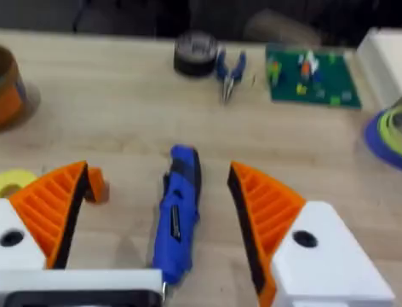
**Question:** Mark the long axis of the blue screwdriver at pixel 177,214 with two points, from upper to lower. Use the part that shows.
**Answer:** 186,145 and 167,290

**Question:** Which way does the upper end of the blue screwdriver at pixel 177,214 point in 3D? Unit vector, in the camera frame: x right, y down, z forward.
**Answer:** [0.08, -0.79, 0.60]

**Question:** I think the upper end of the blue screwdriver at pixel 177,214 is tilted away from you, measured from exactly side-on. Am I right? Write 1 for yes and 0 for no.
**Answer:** 1

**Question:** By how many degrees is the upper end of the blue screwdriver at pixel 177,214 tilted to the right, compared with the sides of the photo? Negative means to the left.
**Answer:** 8

